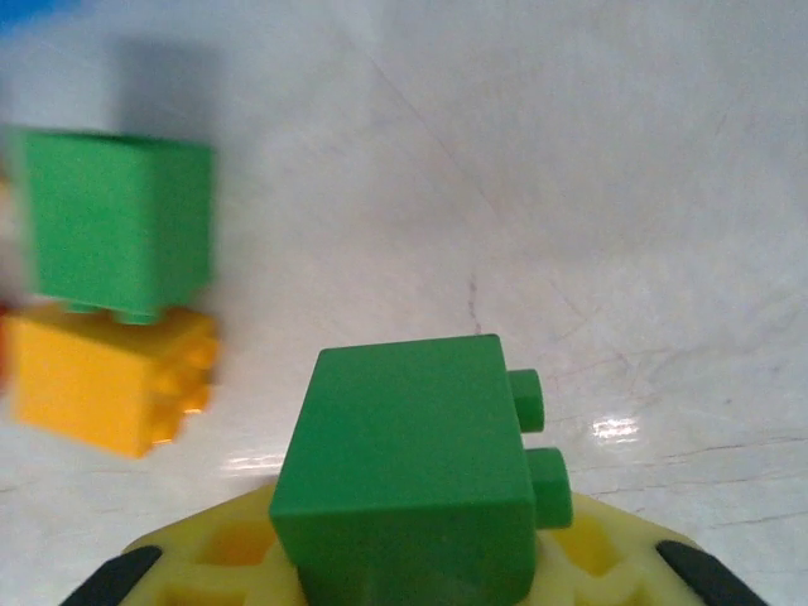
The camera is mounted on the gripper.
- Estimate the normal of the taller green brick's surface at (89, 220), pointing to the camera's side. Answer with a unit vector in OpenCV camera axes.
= (-0.11, 0.28, -0.95)
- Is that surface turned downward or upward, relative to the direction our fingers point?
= up
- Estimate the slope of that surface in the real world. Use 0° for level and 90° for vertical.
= 2°
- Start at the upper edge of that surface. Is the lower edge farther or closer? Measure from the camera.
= farther
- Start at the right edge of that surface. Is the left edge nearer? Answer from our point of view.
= no
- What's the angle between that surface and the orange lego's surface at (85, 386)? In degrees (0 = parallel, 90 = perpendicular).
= 1°
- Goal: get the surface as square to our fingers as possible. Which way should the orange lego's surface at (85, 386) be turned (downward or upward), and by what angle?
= turn it down by 9°
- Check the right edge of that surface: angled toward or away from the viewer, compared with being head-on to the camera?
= toward
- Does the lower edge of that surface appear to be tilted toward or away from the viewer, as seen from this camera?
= away
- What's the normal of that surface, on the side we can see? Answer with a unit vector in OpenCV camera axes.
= (-0.13, 0.29, -0.95)
